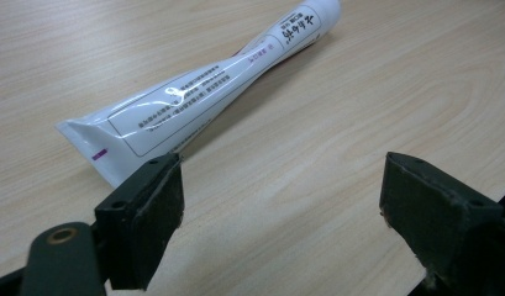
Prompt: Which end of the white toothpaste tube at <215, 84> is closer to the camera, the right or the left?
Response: left

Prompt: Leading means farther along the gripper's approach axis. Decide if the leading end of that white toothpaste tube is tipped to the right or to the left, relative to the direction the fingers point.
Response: right

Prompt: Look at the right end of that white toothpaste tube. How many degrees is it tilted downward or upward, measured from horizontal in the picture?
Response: 33° up

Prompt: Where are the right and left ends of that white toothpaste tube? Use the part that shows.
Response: <339, 3> and <89, 166>

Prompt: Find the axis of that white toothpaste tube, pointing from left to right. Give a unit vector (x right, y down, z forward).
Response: (0.71, -0.59, 0.37)

